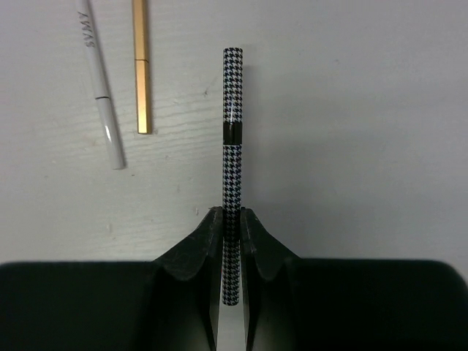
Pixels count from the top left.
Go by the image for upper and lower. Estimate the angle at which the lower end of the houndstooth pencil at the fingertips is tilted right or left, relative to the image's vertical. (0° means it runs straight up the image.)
left by 1 deg
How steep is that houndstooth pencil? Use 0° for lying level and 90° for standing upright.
0 deg
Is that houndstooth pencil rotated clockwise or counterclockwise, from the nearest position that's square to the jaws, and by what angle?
clockwise by 1 deg
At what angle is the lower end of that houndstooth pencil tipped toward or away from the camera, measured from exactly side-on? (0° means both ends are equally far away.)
away from the camera by 7 deg
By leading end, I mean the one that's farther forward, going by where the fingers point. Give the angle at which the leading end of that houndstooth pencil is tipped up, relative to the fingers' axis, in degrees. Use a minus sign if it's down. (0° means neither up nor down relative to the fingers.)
46
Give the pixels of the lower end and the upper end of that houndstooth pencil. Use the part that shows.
x=230, y=305 and x=233, y=47
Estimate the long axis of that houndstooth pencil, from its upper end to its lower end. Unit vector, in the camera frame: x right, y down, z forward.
(-0.01, 1.00, 0.10)
